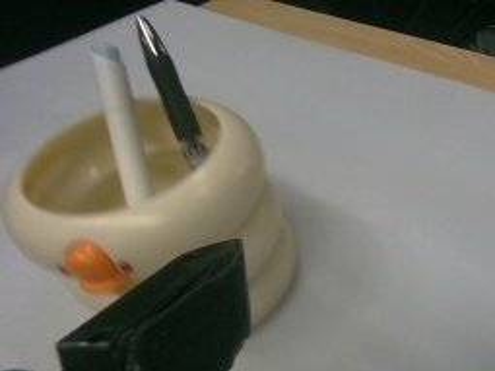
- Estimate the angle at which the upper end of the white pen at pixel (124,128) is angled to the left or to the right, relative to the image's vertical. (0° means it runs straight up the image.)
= left by 12 degrees
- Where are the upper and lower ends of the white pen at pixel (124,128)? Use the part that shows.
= (105,46) and (140,203)
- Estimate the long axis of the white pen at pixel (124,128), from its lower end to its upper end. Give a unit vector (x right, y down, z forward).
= [-0.14, -0.99, -0.07]
